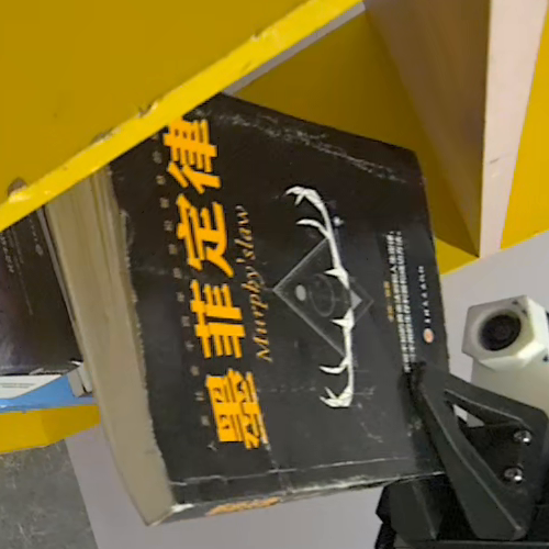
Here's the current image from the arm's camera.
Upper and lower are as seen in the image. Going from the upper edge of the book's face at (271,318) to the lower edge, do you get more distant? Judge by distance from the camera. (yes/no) no
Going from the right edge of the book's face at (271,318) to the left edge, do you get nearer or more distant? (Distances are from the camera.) nearer
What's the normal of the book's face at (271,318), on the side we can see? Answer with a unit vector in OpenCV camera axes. x=0.82, y=-0.28, z=-0.51
